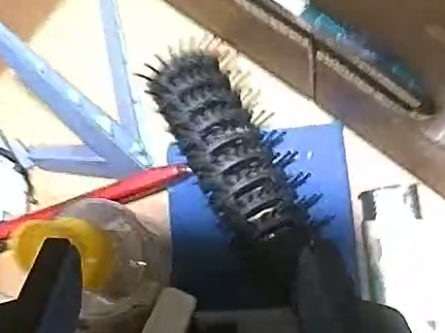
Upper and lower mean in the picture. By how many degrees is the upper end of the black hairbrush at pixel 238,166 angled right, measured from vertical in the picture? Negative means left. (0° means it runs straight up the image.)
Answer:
-30
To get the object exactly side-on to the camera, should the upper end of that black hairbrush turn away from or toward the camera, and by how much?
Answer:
turn it toward the camera by 16°
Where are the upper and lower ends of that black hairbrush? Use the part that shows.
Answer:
173,53 and 304,279
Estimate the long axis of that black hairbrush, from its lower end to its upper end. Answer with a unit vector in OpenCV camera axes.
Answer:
x=-0.47, y=-0.84, z=0.27
